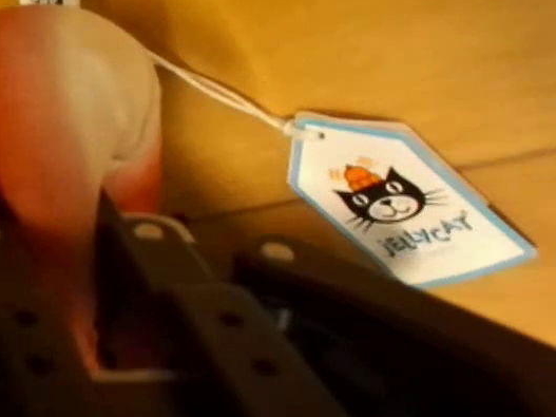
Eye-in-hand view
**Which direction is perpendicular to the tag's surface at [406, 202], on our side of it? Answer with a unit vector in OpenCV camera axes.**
x=-0.29, y=0.60, z=-0.74

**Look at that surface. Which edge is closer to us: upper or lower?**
the upper edge

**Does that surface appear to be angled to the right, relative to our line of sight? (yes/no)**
no

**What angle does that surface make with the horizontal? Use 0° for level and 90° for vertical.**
1 degree

